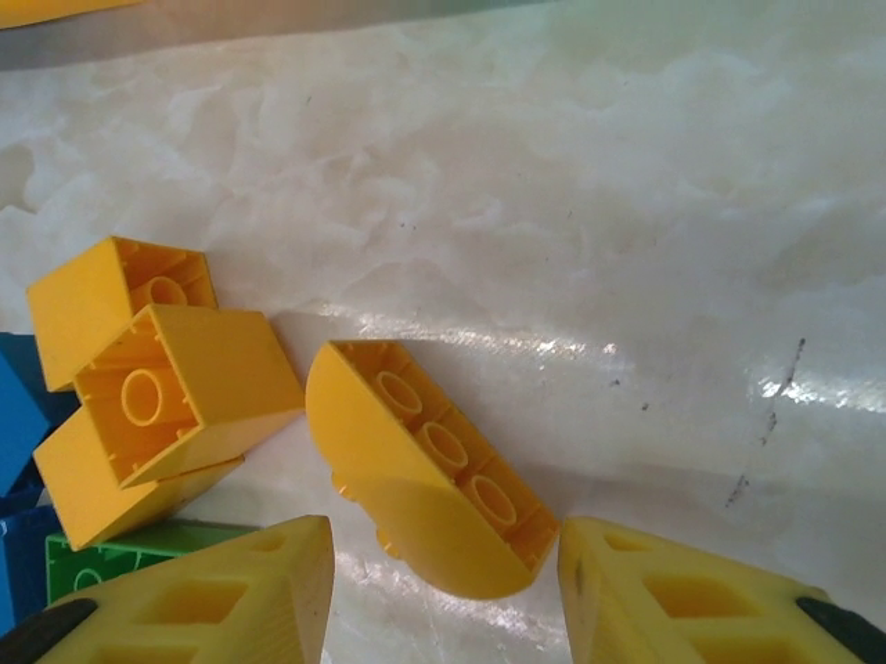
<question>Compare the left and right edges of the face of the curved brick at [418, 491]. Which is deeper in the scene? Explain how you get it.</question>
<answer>Normal (right, down, forward): x=-0.40, y=0.07, z=-0.91
Result: Left</answer>
